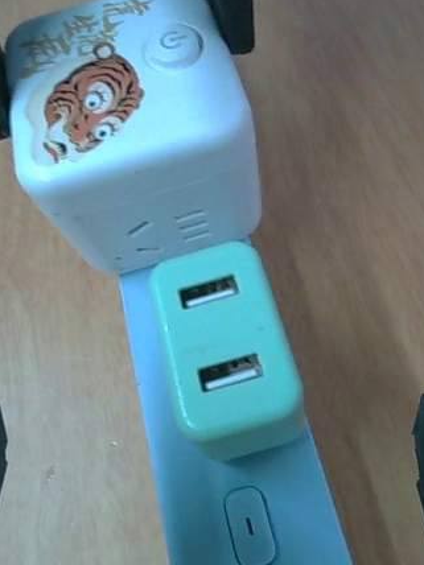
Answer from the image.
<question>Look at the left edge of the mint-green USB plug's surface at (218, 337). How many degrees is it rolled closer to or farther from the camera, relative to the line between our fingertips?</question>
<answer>8° farther</answer>
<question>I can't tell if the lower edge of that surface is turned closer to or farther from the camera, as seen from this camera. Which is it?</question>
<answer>Closer</answer>
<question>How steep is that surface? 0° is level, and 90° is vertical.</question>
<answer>1°</answer>
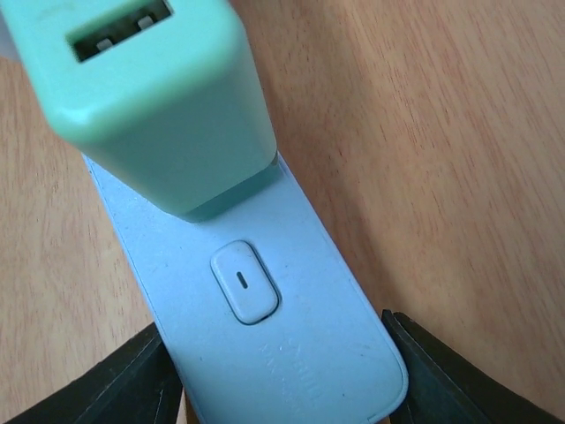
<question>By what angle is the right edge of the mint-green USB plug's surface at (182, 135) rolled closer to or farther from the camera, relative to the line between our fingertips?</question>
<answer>28° farther</answer>
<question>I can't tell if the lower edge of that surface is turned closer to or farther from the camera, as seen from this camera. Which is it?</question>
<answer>Farther</answer>
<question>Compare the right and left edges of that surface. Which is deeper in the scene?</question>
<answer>Right</answer>
